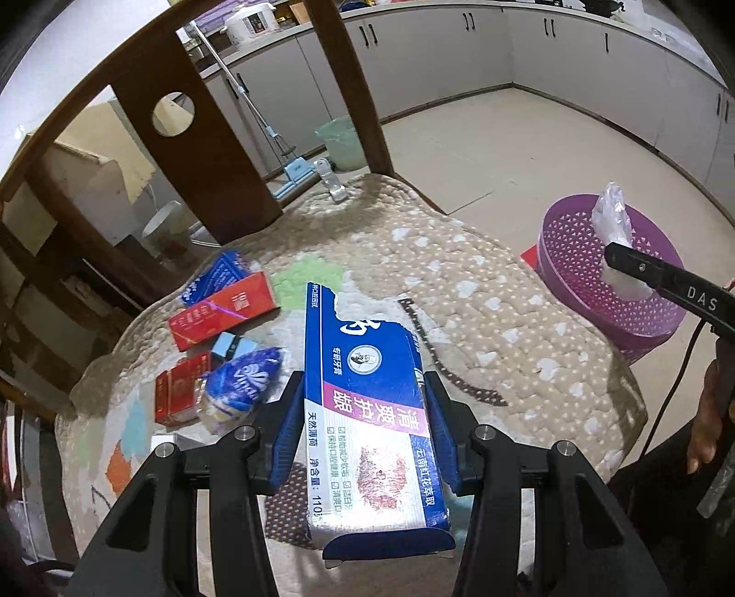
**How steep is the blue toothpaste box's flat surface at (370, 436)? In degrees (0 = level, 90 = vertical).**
22 deg.

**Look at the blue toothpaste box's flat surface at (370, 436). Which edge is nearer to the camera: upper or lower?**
Lower.

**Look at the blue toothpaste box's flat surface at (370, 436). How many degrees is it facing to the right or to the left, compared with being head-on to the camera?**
2 deg right.

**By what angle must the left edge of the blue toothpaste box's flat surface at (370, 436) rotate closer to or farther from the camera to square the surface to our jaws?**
0 deg.

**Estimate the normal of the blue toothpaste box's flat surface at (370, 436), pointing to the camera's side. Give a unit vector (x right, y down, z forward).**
x=0.02, y=-0.73, z=-0.69

